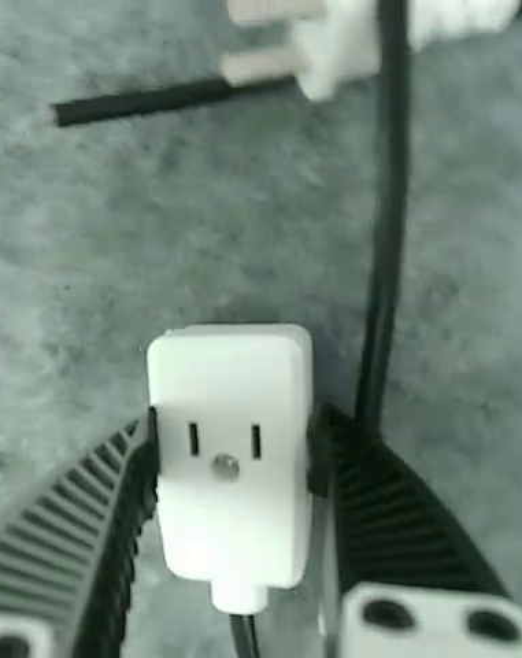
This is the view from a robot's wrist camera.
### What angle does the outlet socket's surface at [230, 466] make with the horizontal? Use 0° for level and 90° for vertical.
6°

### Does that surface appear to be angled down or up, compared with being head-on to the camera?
down

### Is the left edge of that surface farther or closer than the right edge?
farther

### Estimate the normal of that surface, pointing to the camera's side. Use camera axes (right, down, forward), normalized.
(-0.14, 0.18, -0.97)

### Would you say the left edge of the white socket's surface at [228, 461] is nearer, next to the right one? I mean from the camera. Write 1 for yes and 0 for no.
0

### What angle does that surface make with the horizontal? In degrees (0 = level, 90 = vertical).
6°

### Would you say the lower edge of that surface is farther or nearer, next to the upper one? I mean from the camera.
farther

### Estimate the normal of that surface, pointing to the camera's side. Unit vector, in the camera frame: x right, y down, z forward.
(-0.14, 0.18, -0.97)

